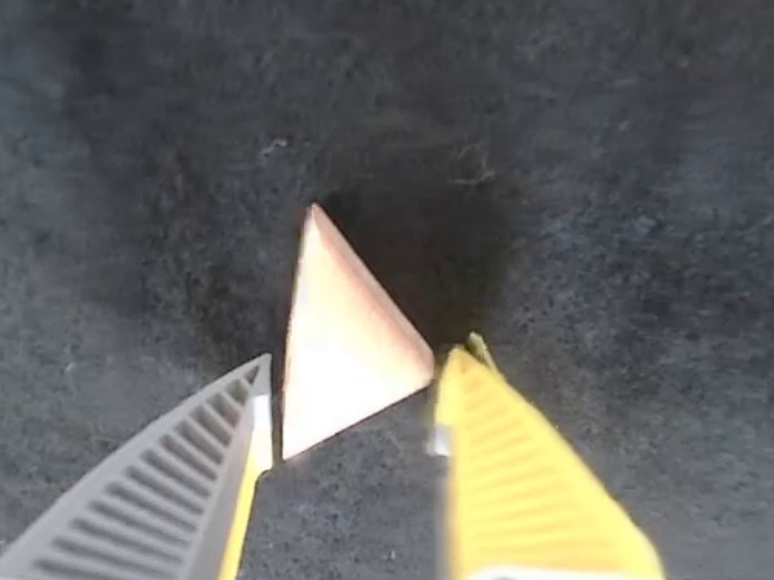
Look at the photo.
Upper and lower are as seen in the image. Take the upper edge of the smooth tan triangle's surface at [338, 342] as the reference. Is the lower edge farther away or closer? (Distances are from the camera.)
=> Farther away
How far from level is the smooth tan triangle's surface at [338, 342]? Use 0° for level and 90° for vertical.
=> 7°
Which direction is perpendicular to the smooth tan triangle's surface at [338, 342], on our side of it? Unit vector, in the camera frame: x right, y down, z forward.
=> x=-0.04, y=0.36, z=-0.93
